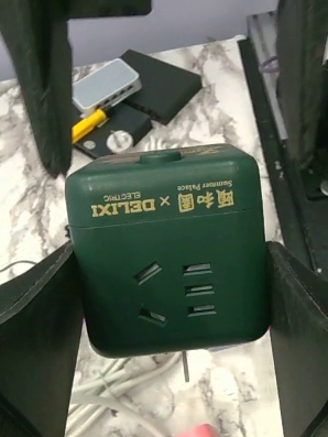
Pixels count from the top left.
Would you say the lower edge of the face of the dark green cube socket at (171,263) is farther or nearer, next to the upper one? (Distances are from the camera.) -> farther
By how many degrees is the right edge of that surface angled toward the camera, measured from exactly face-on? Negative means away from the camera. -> 2
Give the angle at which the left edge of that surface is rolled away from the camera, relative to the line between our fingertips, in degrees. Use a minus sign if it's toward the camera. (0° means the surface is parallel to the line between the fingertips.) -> -1
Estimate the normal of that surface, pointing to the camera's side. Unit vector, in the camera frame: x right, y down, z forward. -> [-0.05, 0.26, -0.97]
